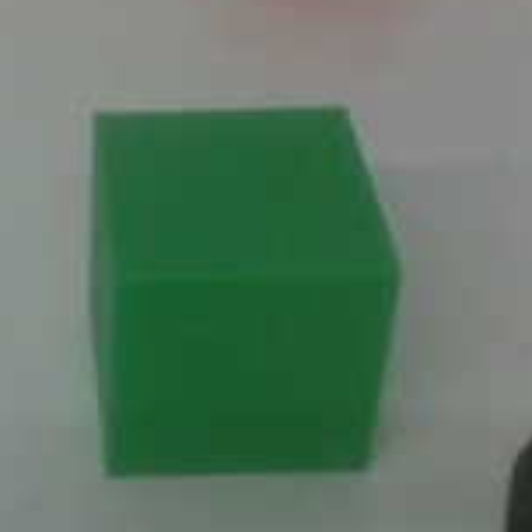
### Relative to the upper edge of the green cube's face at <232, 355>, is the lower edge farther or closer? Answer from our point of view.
farther

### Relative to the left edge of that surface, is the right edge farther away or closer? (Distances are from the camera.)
farther away

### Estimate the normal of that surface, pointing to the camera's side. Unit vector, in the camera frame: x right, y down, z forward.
x=0.15, y=0.69, z=-0.71

